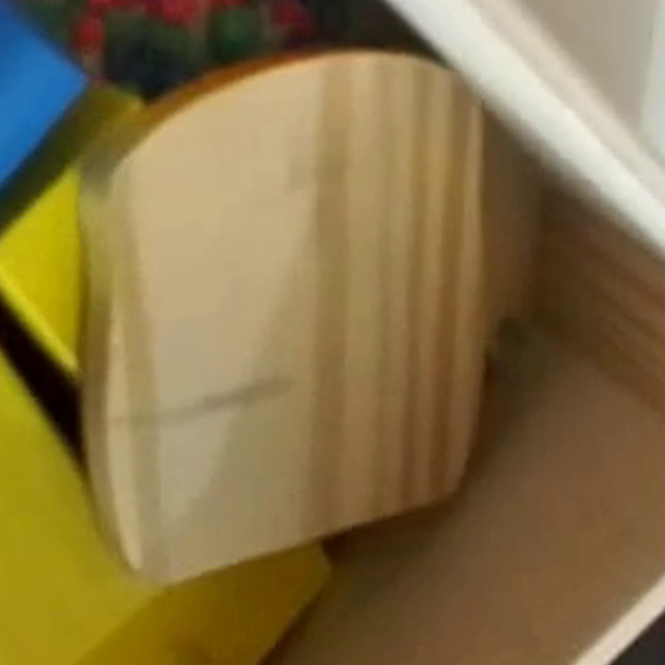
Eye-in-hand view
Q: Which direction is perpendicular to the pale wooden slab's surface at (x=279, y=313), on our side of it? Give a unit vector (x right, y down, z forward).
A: x=0.54, y=0.31, z=-0.78
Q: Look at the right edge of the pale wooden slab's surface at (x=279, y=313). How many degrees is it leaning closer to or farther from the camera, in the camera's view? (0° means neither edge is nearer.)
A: farther by 33°
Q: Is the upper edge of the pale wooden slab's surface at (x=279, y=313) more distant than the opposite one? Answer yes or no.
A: no
